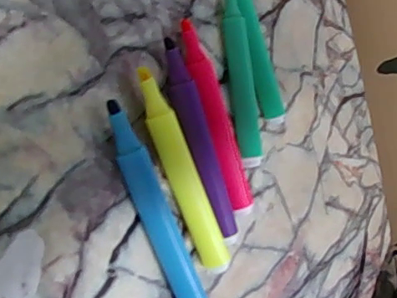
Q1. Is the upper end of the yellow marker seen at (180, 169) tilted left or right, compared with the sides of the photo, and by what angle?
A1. 21° left.

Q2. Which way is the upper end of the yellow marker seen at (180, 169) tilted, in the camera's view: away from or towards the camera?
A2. Towards.

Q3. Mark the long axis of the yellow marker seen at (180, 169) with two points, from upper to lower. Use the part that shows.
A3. (141, 67) and (220, 271)

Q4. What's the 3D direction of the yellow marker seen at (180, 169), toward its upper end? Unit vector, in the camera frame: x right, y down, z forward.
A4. [-0.34, -0.90, -0.27]

